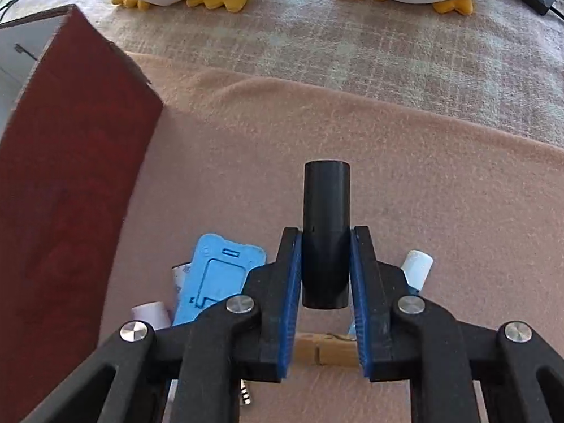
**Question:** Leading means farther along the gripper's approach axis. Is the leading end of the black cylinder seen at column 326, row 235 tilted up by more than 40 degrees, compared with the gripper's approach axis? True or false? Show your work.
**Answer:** Ends: upper column 326, row 161; lower column 325, row 309
Axis, lower to upper (right, down, forward): (0.03, -0.99, 0.14)
Fingers: (0.11, -0.43, 0.90)
Result: true

